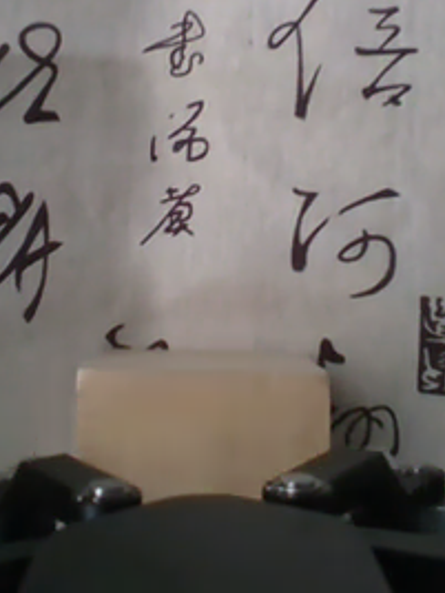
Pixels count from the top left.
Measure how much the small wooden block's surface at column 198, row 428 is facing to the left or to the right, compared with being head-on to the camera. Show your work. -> Normal (right, down, forward): (-0.01, -0.02, -1.00)
Result: 2° to the left
